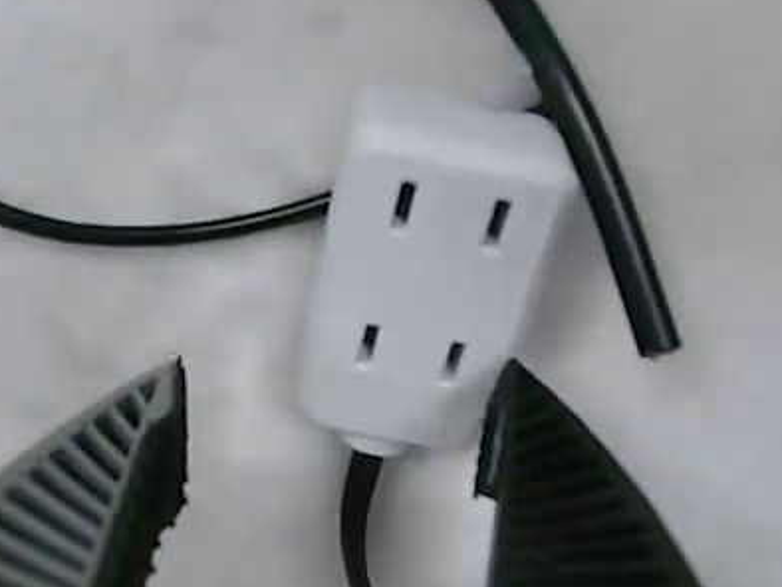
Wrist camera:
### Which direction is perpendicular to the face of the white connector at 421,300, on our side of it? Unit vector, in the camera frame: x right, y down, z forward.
[-0.02, 0.49, -0.87]

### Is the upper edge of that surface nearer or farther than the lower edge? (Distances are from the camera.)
Nearer.

